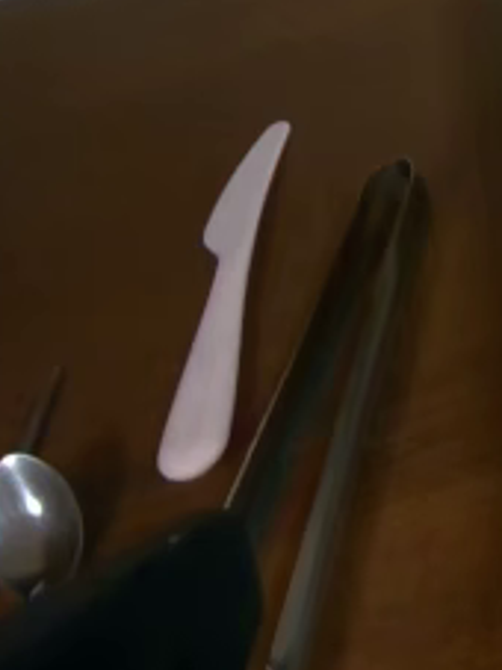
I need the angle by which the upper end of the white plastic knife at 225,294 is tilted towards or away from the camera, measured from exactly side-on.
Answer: away from the camera by 45 deg
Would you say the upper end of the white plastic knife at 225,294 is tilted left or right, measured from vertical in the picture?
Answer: right
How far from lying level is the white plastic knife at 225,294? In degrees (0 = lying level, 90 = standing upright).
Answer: 0 deg
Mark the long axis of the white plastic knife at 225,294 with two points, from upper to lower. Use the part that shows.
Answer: 260,117 and 188,480
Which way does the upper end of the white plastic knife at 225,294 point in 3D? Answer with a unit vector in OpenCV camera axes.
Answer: (0.09, -0.74, 0.67)
